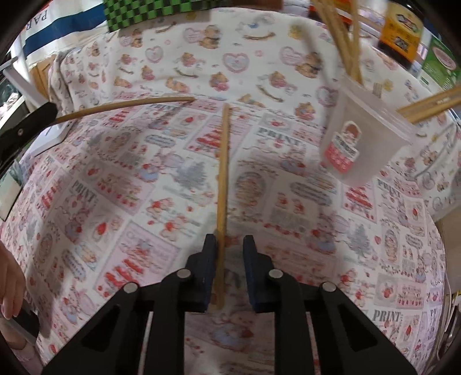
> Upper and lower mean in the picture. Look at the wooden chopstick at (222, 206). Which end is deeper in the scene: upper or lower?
upper
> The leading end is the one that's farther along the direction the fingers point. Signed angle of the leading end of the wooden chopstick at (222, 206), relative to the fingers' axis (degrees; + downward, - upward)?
-44
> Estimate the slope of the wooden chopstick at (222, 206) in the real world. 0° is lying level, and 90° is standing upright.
1 degree
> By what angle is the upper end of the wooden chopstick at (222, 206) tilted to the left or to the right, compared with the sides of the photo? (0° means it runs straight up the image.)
2 degrees right
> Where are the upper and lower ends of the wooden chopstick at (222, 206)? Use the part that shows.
(226, 103) and (219, 309)
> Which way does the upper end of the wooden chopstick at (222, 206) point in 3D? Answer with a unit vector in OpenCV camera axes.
[0.01, -0.84, 0.55]
